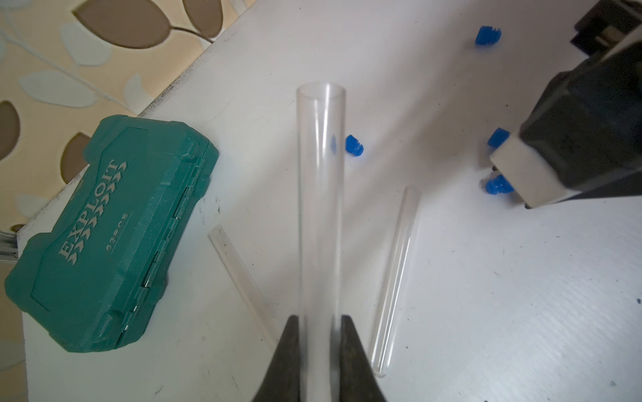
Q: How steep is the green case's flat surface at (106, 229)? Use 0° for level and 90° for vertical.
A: 0°
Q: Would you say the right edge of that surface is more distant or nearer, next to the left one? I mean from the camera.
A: Nearer
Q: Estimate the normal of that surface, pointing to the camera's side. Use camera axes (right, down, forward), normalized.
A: (-0.27, -0.33, -0.90)
